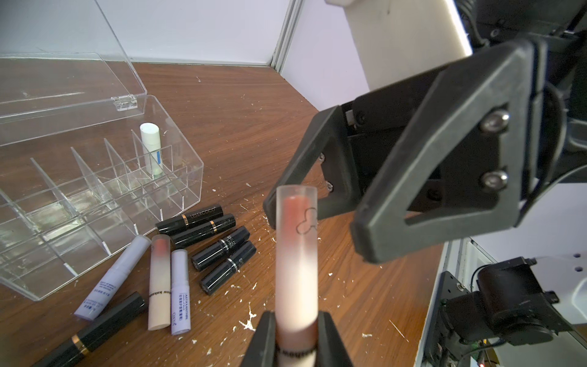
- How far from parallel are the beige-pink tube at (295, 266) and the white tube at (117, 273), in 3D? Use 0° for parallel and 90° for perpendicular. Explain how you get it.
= Ends: lower (296, 366); upper (295, 185)
Axis, upper to lower (right, down, forward): [0.01, 0.97, -0.24]
Other ends: upper (145, 236); lower (83, 318)
Other axis, lower to upper: [0.16, -0.64, 0.75]
Result: 37°
